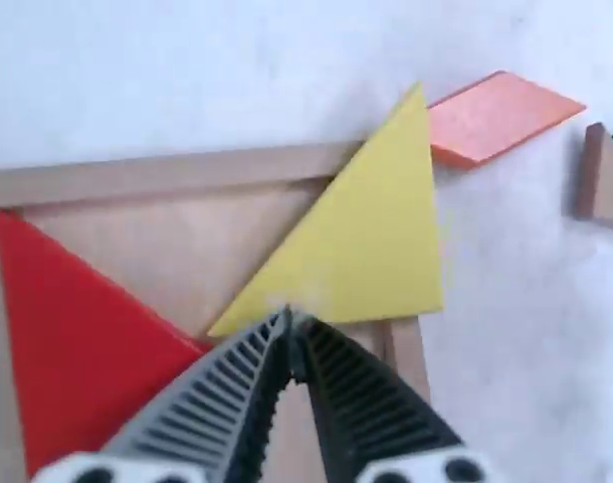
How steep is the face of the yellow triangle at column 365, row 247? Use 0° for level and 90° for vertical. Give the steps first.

Normal (right, down, forward): [0.05, 0.00, -1.00]
Up: [0.17, -0.04, -0.98]
Result: 8 degrees

